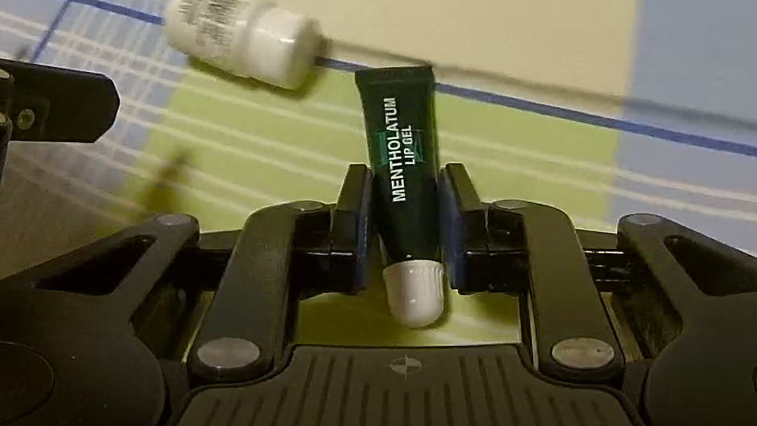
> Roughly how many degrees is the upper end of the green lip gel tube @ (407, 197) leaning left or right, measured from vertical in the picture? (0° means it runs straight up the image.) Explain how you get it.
Ends: upper (396, 67); lower (419, 326)
Result: Left by 5 degrees
